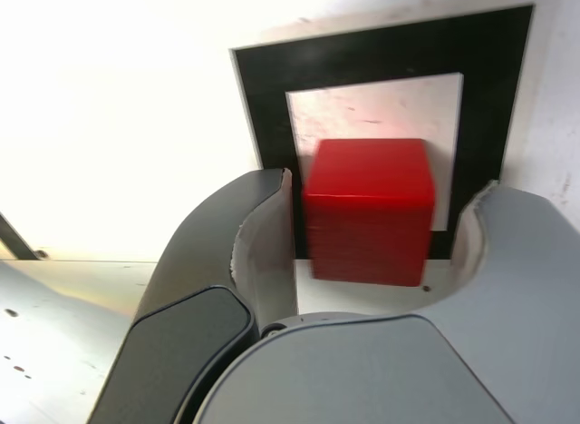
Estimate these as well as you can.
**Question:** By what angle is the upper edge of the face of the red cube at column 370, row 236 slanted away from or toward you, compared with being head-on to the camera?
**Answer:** toward by 40 deg

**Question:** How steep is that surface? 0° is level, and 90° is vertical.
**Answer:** 3 deg

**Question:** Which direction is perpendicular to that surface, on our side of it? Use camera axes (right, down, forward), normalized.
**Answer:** (-0.21, 0.58, -0.78)

